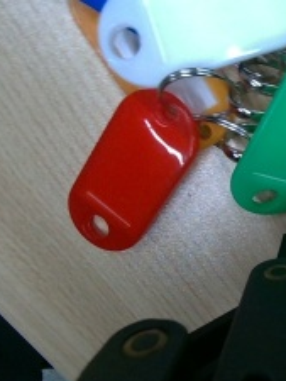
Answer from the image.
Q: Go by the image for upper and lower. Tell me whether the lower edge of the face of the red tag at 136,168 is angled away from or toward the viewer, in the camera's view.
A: away
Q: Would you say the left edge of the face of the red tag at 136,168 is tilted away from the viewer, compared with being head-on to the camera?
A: yep
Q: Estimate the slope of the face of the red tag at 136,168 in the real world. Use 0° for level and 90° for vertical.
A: 5°
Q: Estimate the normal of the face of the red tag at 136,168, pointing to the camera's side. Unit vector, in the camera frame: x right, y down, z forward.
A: x=-0.38, y=0.32, z=-0.87
